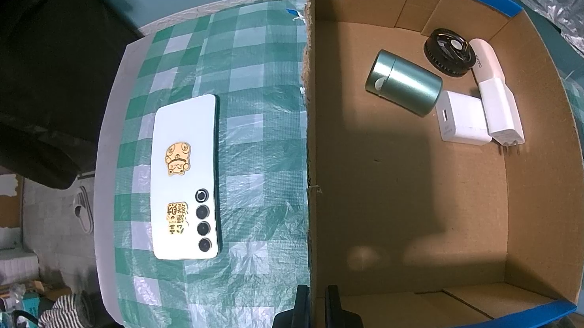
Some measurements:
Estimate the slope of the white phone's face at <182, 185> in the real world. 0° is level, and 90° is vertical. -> 1 degree
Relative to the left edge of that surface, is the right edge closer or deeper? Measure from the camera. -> Closer
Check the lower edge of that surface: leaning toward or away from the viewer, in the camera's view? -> Toward the viewer
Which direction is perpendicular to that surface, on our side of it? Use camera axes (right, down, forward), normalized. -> [-0.07, -0.24, -0.97]
